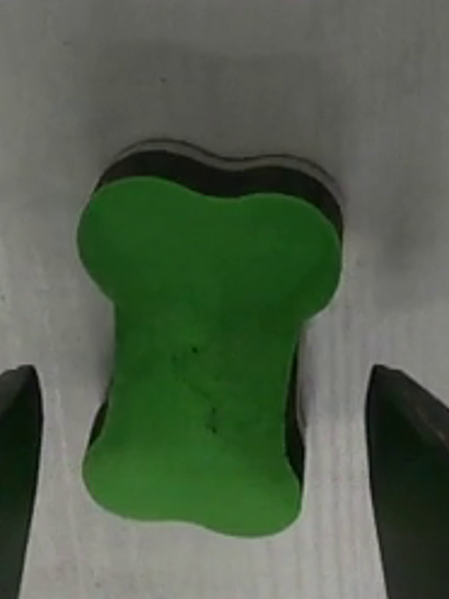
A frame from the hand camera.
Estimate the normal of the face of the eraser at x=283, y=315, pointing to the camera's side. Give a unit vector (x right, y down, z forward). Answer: (-0.12, 0.51, -0.85)
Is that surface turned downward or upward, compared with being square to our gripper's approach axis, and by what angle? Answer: 20° upward
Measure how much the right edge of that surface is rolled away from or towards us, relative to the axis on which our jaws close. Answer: 8° towards us
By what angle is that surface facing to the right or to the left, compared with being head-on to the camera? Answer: 5° to the left
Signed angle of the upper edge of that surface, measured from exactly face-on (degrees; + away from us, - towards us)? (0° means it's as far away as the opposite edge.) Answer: -32
